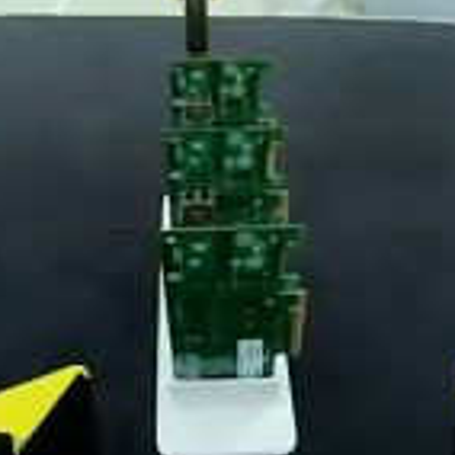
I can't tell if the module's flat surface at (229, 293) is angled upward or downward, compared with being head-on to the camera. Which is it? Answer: downward
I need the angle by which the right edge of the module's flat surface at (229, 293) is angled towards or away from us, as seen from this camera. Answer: 4 degrees away from us
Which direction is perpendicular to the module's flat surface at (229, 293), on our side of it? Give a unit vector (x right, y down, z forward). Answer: x=0.05, y=0.66, z=-0.75
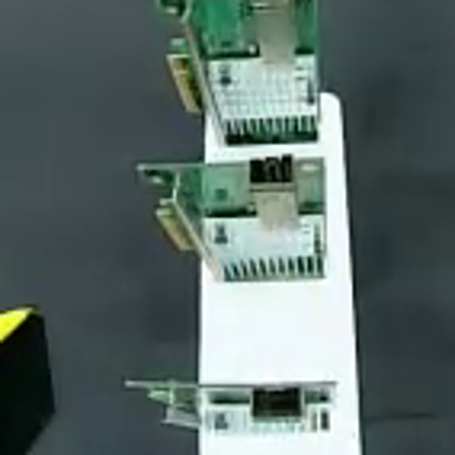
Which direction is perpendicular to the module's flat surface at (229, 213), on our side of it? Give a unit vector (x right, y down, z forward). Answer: x=-0.01, y=0.94, z=-0.35
